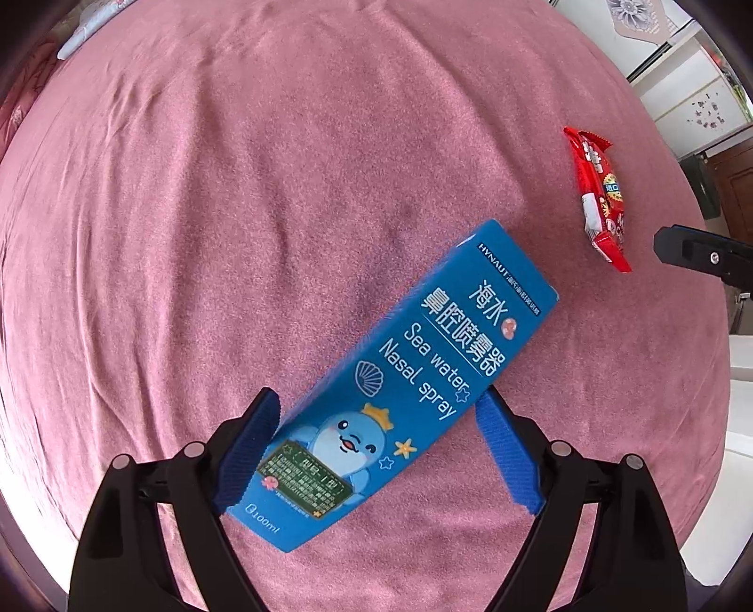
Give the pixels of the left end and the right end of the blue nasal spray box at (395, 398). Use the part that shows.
(245, 529) and (529, 248)
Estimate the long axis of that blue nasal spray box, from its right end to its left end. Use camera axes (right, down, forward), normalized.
[-0.70, 0.71, -0.06]
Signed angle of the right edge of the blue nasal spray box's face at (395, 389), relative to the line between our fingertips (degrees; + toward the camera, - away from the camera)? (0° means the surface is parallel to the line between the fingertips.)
-3
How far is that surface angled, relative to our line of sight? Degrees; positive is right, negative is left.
7
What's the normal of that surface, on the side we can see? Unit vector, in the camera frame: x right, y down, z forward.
[0.06, -0.03, -1.00]
